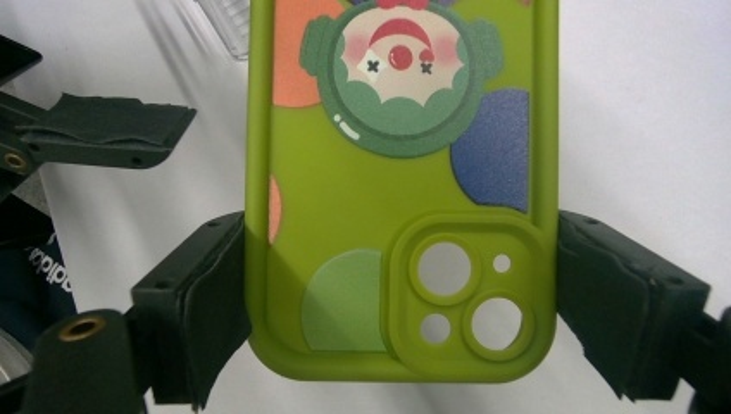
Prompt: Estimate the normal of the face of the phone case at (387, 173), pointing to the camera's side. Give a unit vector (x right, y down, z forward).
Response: (-0.04, 0.01, -1.00)

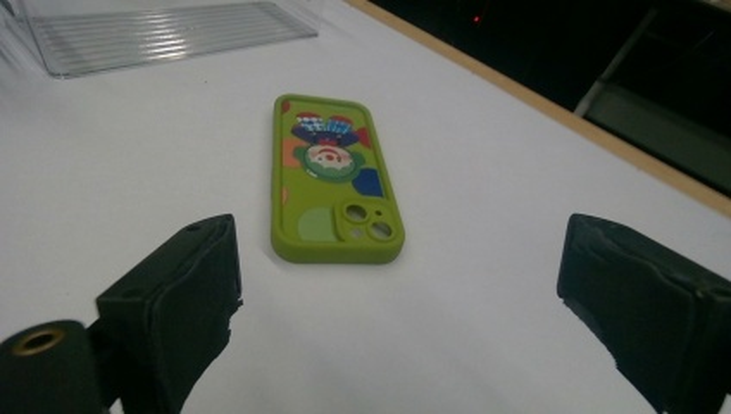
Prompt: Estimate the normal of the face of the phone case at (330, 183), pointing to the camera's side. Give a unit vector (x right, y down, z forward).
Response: (0.21, -0.69, -0.69)

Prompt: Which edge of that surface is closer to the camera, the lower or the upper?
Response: Lower.

